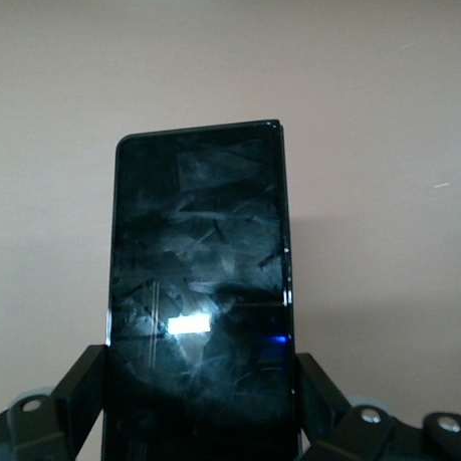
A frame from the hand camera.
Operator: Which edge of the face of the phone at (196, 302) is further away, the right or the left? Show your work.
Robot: Normal (right, down, forward): (-0.16, -0.22, -0.96)
Result: the left edge
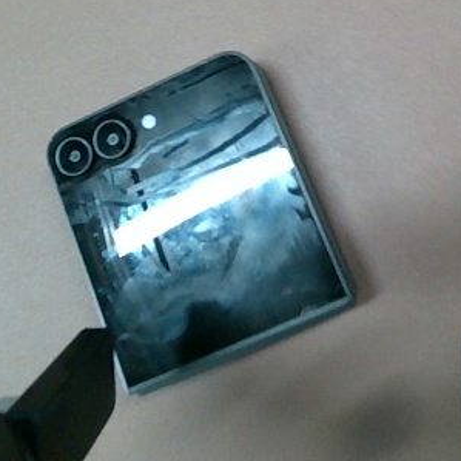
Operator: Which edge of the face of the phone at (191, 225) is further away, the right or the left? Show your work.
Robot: Normal (right, down, forward): (-0.30, 0.07, -0.95)
Result: the left edge
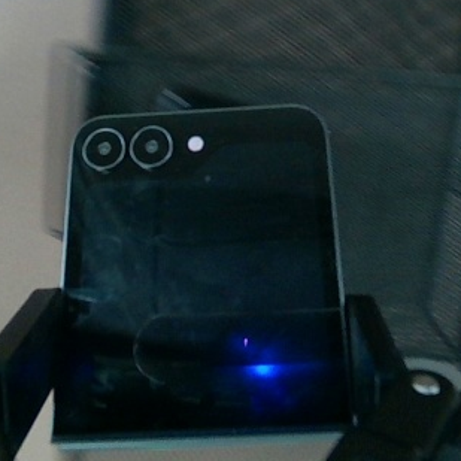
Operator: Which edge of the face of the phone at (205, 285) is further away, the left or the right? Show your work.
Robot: Normal (right, down, forward): (-0.10, -0.14, -0.98)
Result: the left edge
